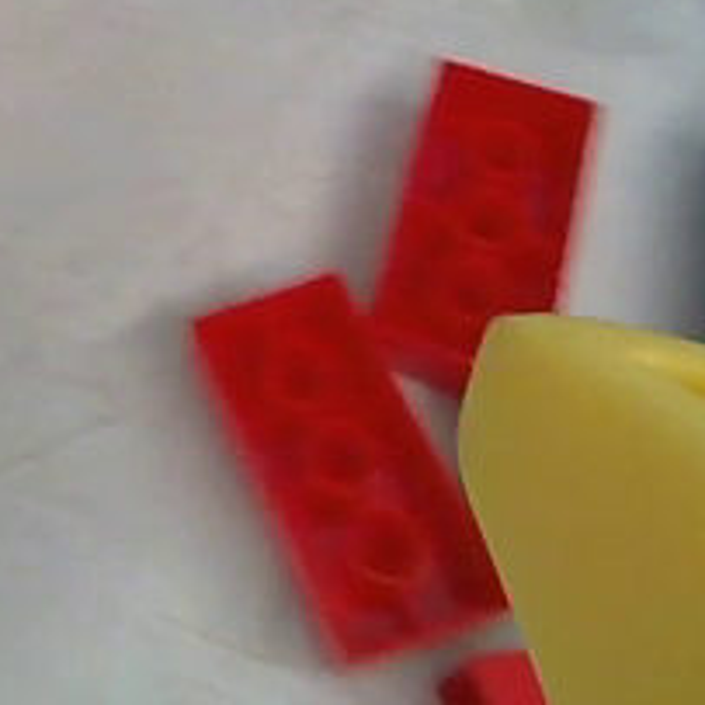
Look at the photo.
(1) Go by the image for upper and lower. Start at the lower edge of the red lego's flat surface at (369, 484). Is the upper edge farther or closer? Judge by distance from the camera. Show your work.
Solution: Normal (right, down, forward): [0.16, -0.32, -0.93]
Result: farther
